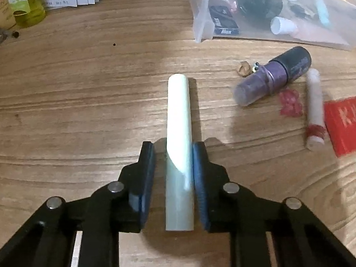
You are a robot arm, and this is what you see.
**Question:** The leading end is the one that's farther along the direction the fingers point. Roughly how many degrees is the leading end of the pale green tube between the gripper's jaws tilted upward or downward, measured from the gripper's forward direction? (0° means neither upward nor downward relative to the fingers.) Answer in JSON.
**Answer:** {"direction": "up", "degrees": 40}

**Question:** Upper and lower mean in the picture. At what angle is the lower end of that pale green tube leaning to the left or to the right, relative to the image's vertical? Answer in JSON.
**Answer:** {"direction": "none", "degrees": 0}

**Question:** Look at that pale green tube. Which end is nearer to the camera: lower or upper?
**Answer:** the lower end

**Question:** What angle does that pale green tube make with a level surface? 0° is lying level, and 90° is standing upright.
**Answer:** 2°

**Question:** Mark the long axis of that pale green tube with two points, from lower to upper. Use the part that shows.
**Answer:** (179, 231) and (179, 73)

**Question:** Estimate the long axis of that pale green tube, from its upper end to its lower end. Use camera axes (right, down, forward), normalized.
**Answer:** [-0.01, 0.91, -0.41]

